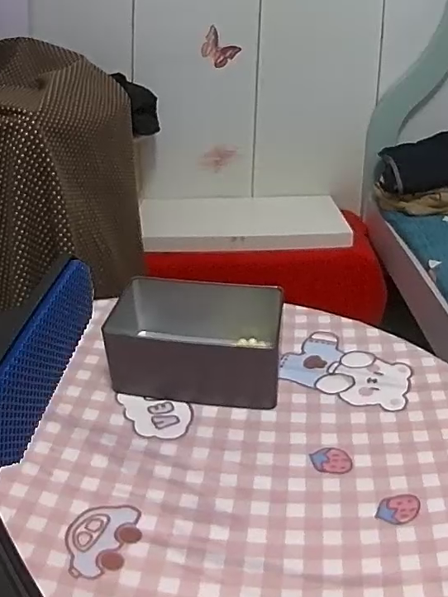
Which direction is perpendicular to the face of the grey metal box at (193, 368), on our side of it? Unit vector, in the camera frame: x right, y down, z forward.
x=-0.16, y=0.53, z=-0.84
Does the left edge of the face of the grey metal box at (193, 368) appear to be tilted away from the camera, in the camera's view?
Yes
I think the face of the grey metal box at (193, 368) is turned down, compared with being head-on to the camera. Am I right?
Yes
